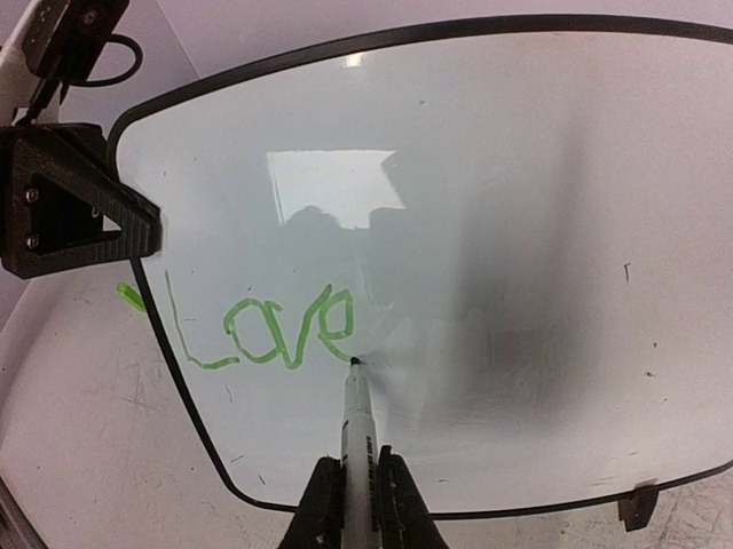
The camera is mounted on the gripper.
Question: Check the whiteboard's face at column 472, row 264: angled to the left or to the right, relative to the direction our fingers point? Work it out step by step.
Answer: Normal (right, down, forward): [-0.17, 0.37, -0.91]
Fingers: [-0.02, -0.44, 0.90]
Result: left

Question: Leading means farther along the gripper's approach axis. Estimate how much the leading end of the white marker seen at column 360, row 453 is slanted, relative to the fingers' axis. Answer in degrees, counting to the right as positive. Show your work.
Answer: Ends: upper column 356, row 357; lower column 364, row 548
Axis, lower to upper (right, down, forward): [-0.04, -0.21, 0.98]
Fingers: [-0.02, -0.44, 0.90]
Result: -1

